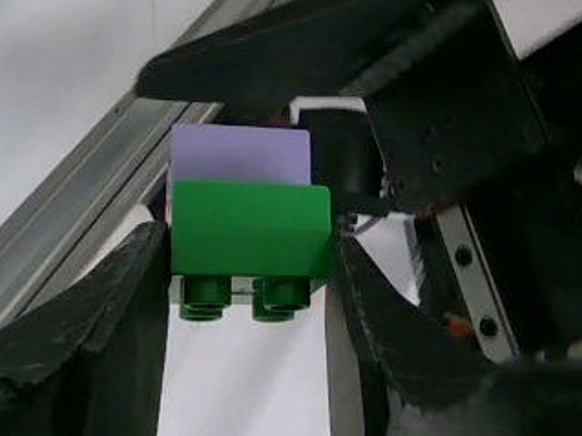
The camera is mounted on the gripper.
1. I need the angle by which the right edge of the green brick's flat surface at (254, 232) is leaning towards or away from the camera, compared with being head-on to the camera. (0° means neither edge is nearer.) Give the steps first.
Normal (right, down, forward): [0.20, -0.25, -0.95]
Result: 9 degrees away
